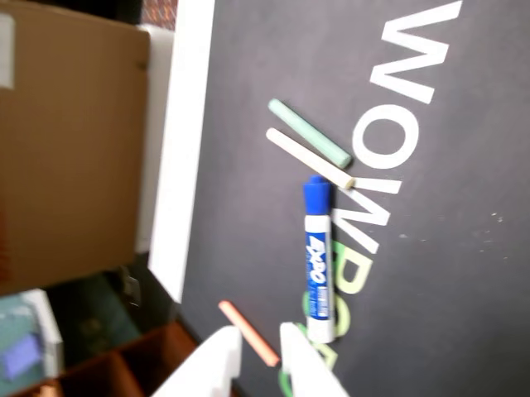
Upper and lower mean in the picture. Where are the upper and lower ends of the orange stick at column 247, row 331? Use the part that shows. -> column 221, row 301 and column 276, row 364
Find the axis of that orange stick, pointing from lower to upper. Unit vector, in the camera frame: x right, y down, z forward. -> x=-0.67, y=-0.46, z=0.59
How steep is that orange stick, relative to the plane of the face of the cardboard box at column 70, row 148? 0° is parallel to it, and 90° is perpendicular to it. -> 86 deg
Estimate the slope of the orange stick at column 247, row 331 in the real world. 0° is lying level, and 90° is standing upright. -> 0 deg
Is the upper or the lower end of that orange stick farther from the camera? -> the upper end
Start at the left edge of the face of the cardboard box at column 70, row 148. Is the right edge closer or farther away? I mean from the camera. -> farther away
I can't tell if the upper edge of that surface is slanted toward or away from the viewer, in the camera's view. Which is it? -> toward the viewer
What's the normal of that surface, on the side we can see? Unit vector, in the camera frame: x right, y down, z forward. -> x=0.68, y=0.39, z=-0.62
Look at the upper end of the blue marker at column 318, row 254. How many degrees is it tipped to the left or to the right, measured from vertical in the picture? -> 1 deg to the left
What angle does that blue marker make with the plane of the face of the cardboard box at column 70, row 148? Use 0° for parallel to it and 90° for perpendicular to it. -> 22 deg
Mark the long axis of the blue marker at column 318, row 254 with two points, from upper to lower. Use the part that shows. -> column 316, row 175 and column 321, row 343
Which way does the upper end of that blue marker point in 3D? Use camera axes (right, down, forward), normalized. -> x=-0.04, y=-1.00, z=-0.05
